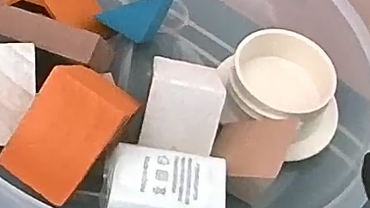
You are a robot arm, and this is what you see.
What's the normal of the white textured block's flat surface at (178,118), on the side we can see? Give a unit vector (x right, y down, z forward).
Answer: [0.06, 0.26, -0.96]
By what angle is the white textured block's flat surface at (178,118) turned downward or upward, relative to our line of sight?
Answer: down by 17 degrees
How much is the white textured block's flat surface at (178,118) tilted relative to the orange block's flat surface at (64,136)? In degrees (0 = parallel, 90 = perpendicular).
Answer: 12 degrees
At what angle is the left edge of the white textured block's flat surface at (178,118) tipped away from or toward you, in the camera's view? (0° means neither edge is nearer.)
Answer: toward by 3 degrees
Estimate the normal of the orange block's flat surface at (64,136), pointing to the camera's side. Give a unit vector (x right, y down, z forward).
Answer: [-0.04, 0.07, -1.00]
